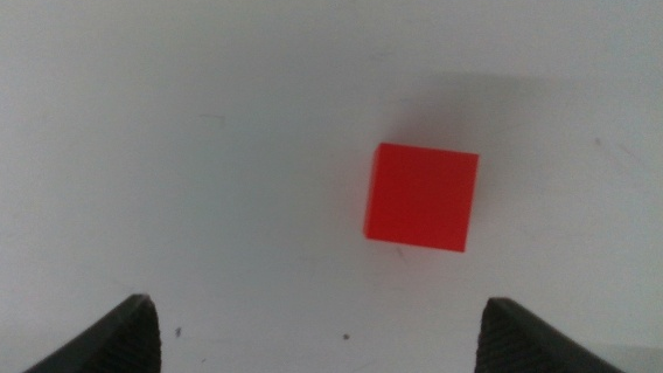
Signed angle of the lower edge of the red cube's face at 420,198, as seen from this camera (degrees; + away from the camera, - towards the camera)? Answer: -1
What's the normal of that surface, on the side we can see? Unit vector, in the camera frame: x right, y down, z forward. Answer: x=-0.02, y=-0.05, z=-1.00
